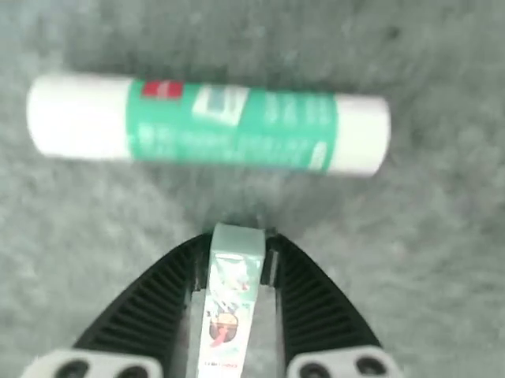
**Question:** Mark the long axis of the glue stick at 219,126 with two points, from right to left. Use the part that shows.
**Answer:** 390,136 and 26,114

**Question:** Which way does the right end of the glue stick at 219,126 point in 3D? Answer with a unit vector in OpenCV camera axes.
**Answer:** x=1.00, y=0.05, z=0.06

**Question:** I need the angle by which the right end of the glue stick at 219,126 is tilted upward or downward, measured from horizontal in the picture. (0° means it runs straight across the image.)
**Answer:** 3 degrees downward

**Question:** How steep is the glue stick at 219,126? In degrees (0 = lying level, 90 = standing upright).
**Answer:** 1 degree

